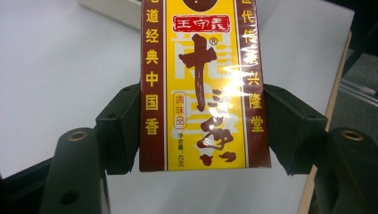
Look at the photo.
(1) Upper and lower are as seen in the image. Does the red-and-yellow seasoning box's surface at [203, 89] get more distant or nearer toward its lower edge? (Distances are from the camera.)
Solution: Nearer
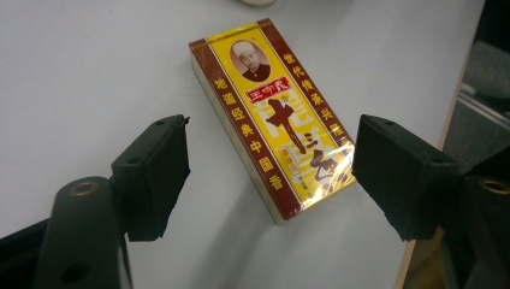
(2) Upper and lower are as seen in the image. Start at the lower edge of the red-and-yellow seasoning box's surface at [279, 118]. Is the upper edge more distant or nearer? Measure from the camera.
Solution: More distant
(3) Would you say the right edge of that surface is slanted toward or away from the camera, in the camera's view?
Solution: Away
